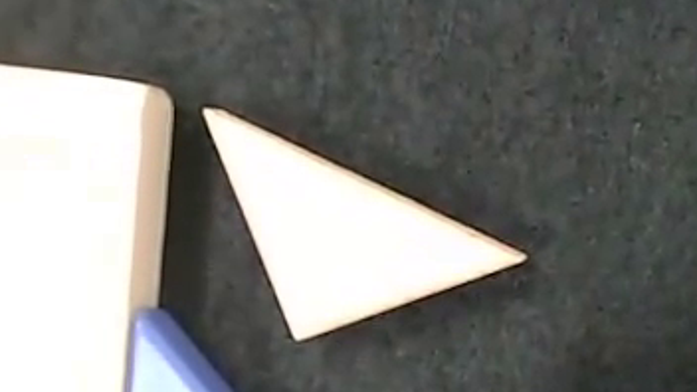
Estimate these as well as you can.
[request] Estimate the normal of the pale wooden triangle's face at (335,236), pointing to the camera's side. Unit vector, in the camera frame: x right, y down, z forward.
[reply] (-0.24, -0.04, -0.97)
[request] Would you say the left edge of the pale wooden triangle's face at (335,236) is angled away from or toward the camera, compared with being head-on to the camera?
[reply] Away
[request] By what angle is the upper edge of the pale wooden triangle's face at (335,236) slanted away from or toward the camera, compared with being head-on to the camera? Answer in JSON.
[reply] {"direction": "none", "degrees": 0}
